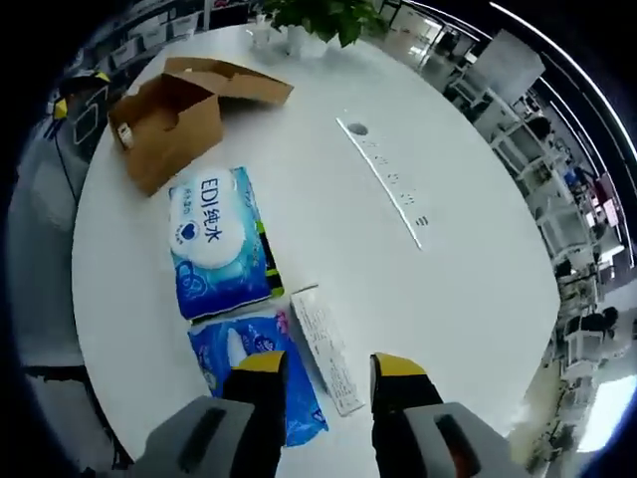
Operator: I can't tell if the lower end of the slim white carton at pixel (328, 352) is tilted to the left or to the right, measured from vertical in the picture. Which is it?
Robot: right
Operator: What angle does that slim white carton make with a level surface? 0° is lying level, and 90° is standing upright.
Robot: 1°
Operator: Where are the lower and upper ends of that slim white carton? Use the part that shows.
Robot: (352, 414) and (305, 288)
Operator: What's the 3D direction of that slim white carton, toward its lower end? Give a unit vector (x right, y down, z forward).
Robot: [0.32, 0.89, -0.33]
